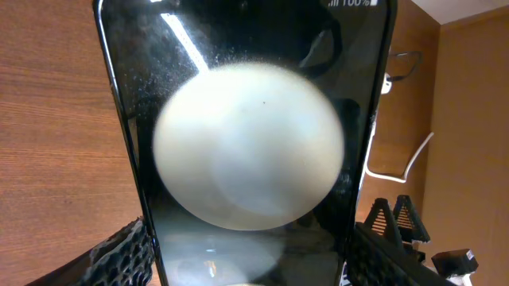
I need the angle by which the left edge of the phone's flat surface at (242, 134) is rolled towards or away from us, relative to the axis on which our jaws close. towards us by 1°
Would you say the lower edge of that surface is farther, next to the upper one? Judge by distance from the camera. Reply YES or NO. YES
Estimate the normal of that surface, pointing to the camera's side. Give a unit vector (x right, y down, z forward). (0.02, 0.38, -0.92)
